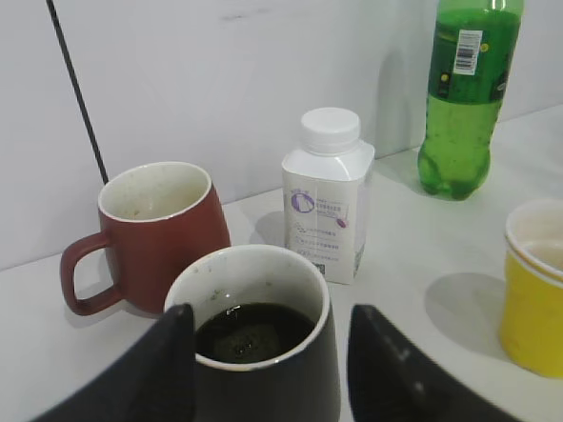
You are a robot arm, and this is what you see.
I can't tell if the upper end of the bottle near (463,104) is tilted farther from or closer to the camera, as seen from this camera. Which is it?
closer
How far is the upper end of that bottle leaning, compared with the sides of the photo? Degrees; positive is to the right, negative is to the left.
9
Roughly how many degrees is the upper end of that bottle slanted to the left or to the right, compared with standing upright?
1° left
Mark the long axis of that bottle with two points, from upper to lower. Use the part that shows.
(480,0) and (447,197)
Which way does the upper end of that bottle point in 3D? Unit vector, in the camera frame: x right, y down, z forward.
[-0.06, -0.82, -0.57]
